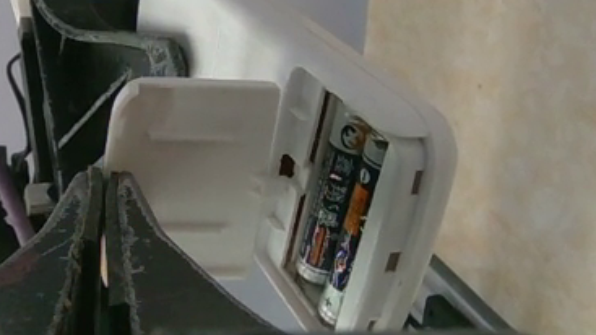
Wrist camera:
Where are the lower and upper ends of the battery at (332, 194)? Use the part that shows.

(307, 281) and (357, 108)

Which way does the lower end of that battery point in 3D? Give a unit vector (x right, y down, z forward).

x=-0.24, y=0.88, z=0.42

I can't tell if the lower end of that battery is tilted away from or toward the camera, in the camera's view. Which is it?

away

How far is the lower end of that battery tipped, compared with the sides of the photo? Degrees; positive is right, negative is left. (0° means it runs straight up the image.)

-16

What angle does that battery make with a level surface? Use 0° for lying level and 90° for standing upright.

10 degrees

